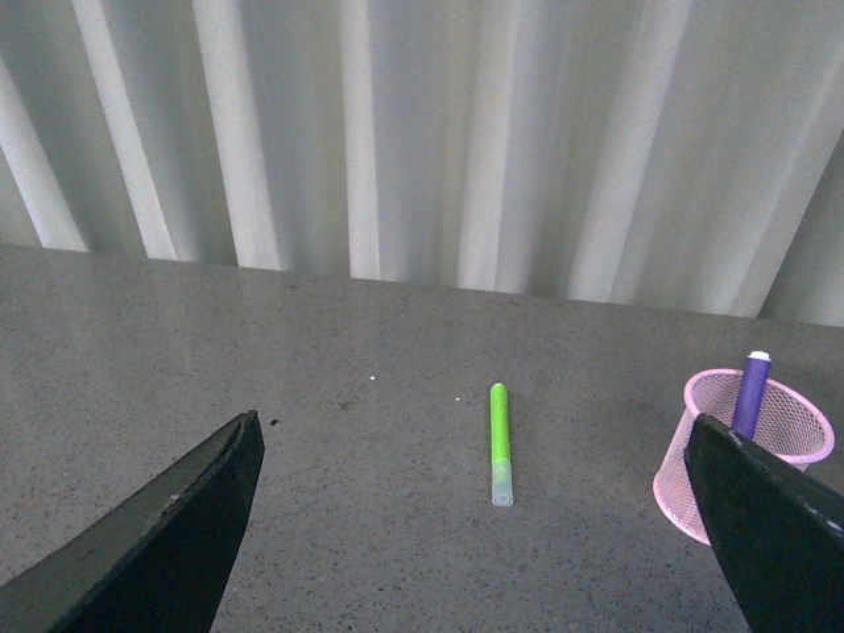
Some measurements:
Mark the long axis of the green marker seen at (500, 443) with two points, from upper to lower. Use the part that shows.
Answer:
(498, 383) and (502, 505)
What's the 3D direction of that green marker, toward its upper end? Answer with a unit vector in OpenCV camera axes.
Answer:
[0.10, -0.53, 0.84]
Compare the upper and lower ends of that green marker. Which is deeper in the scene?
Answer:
the upper end
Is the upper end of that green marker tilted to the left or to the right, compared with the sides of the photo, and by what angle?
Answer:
to the left by 2°
